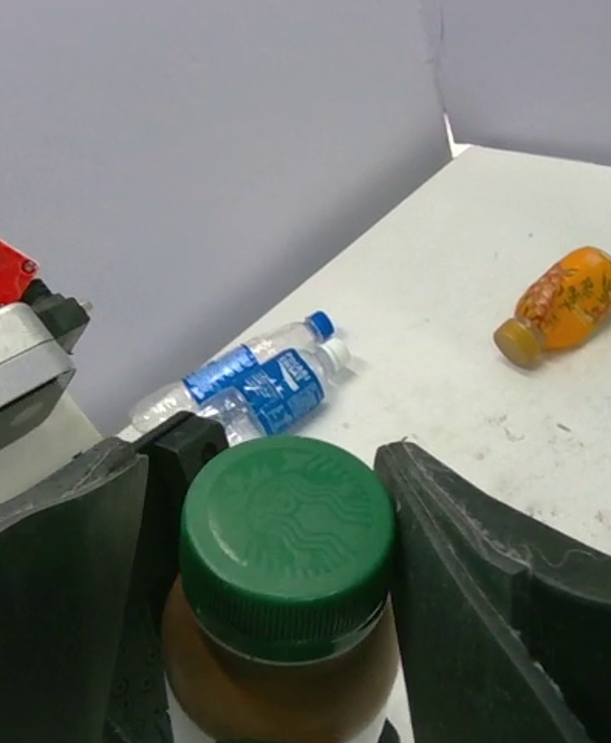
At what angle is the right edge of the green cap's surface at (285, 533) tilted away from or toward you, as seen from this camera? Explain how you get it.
Normal (right, down, forward): [-0.02, -0.74, -0.67]
Result: 2 degrees toward me

